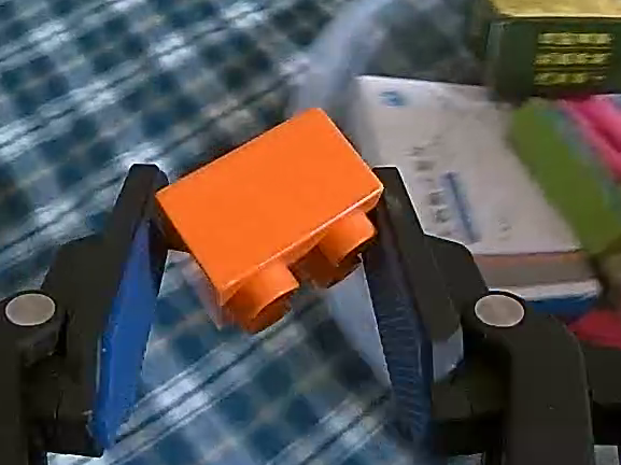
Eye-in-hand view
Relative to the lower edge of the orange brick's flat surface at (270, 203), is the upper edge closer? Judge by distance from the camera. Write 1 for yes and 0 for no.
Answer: 0
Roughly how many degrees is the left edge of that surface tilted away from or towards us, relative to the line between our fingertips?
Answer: 2° away
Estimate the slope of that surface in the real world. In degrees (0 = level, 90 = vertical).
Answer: 7°
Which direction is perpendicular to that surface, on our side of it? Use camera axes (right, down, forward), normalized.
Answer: (0.04, -0.45, -0.89)
